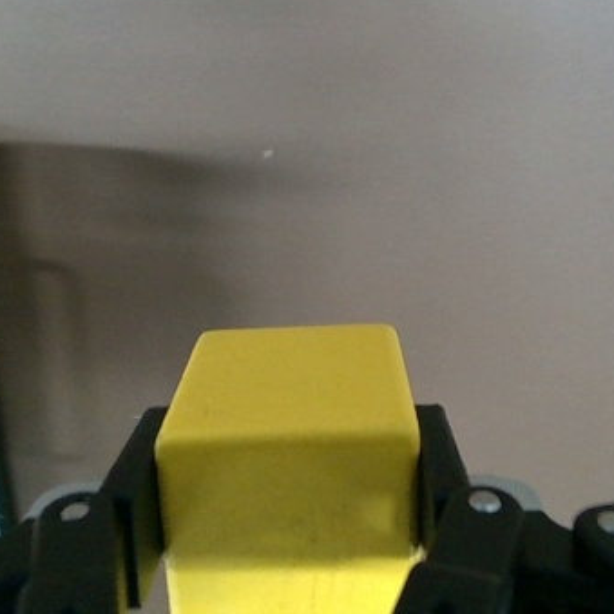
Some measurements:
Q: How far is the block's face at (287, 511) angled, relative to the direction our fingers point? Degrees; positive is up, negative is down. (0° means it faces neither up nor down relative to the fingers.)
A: -1
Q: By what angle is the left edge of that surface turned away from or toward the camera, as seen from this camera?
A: 4 degrees away from the camera
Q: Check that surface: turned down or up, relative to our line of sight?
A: down
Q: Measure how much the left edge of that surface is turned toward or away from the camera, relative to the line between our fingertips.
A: 0 degrees
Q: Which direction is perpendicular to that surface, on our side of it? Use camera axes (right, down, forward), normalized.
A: (-0.04, 0.31, -0.95)
